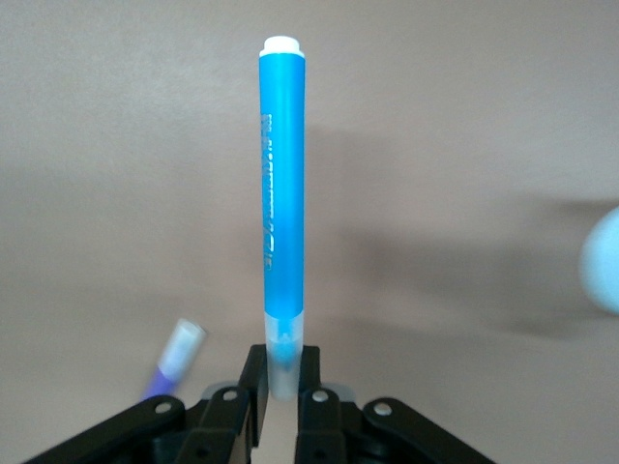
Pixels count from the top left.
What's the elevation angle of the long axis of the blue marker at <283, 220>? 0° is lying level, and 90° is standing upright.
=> 7 deg
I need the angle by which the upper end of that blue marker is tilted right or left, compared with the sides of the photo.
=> 0 deg
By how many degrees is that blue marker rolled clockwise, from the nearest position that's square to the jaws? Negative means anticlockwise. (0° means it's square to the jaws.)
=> 2
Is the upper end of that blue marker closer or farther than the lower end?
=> Closer
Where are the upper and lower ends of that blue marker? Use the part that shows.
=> <282, 36> and <284, 399>
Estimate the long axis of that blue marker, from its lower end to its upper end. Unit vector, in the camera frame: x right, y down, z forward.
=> [0.01, -0.96, -0.29]
